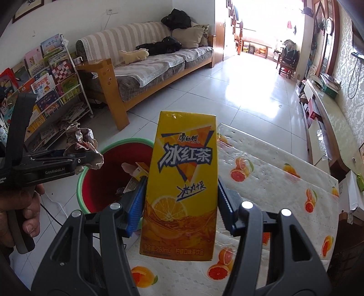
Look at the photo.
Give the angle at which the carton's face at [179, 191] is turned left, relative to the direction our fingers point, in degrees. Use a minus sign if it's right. 1
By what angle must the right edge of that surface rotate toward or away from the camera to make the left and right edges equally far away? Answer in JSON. {"turn": "away", "degrees": 1}
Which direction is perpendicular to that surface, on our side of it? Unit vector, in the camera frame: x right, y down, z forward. (0.00, -0.43, -0.90)
